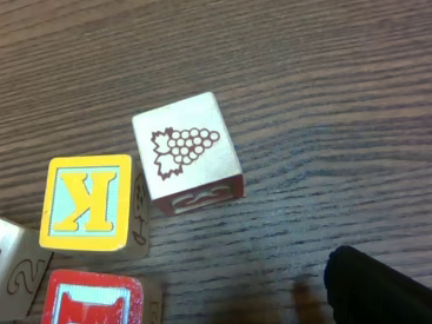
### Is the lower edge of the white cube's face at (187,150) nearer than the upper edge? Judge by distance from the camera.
yes

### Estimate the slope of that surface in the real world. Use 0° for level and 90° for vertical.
1 degree

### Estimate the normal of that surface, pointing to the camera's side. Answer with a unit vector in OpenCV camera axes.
(-0.04, -0.31, -0.95)

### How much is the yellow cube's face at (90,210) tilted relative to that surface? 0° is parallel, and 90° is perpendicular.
1 degree

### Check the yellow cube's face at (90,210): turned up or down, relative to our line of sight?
up

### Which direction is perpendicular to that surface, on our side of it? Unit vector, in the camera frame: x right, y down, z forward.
(-0.06, -0.31, -0.95)

